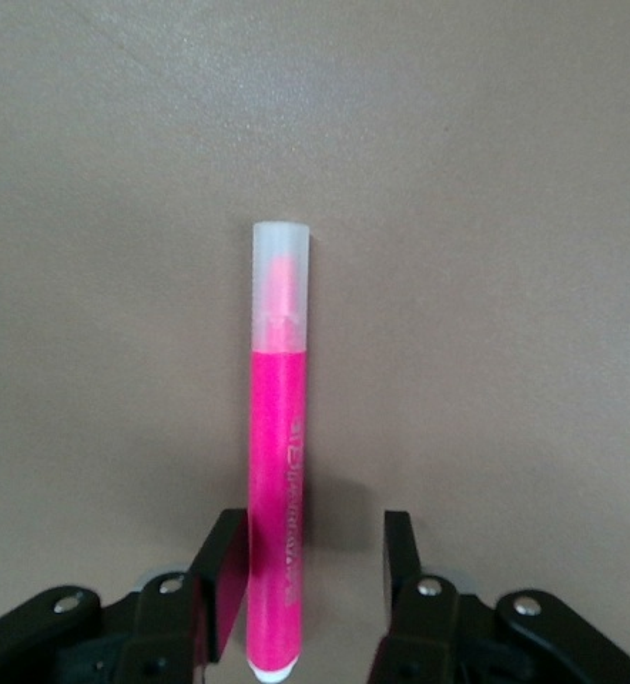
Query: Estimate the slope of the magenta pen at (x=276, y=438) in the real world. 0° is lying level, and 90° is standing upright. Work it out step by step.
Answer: Ends: upper (x=279, y=222); lower (x=273, y=682)
Axis, lower to upper (right, down, forward): [0.01, -1.00, 0.01]
Up: [-0.06, 0.07, -1.00]
Result: 5°
